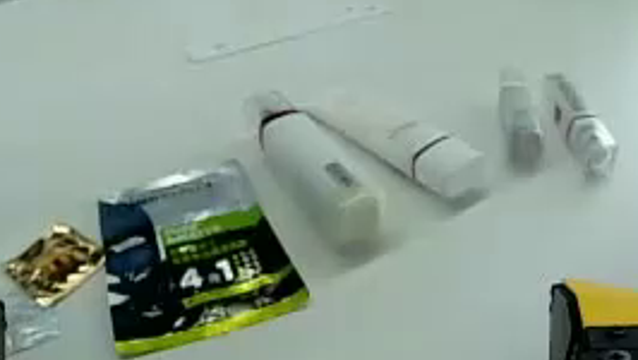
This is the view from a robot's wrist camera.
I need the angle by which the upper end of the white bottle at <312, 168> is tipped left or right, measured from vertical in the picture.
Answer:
Left by 38°.
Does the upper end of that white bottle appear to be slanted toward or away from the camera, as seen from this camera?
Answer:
Away from the camera.
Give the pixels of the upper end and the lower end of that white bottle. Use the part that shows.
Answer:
<255, 93> and <369, 241>
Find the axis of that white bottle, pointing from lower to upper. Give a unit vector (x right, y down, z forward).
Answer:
[-0.44, -0.58, 0.69]
